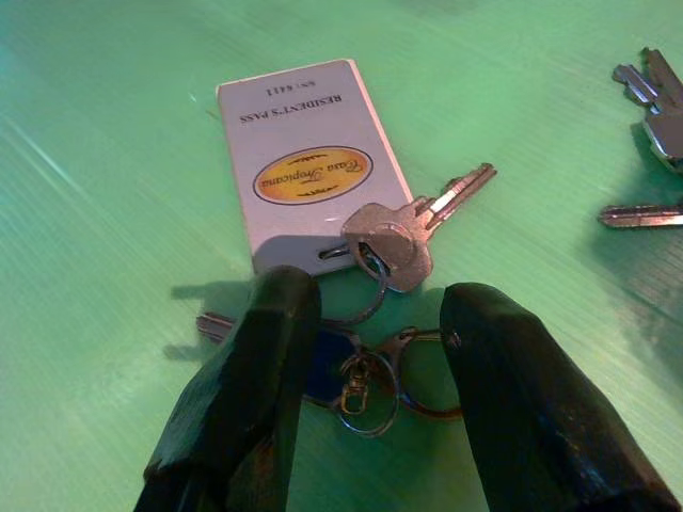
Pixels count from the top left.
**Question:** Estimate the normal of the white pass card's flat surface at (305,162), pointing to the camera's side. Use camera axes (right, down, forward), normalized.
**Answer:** [-0.10, -0.44, -0.89]

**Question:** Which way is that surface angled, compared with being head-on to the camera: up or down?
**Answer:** up

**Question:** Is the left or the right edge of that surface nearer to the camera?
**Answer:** the right edge

